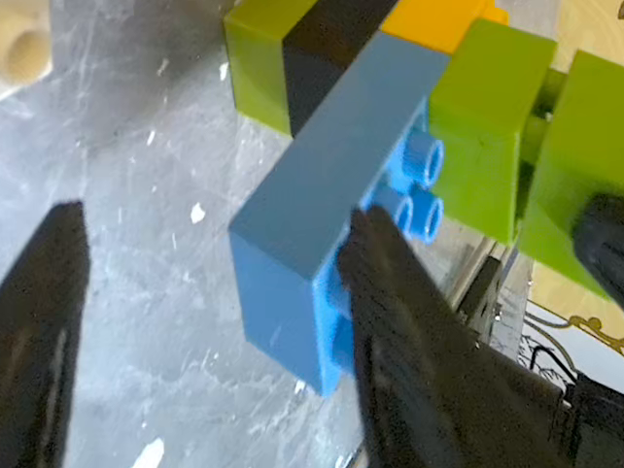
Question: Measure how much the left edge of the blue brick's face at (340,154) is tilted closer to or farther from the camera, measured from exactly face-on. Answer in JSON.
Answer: {"direction": "closer", "degrees": 2}

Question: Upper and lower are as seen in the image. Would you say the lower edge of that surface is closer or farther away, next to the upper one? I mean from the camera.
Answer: closer

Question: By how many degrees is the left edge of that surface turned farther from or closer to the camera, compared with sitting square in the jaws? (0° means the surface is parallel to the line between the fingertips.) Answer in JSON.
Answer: {"direction": "farther", "degrees": 5}

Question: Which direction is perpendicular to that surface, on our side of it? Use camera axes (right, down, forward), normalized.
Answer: x=0.01, y=-0.56, z=-0.83

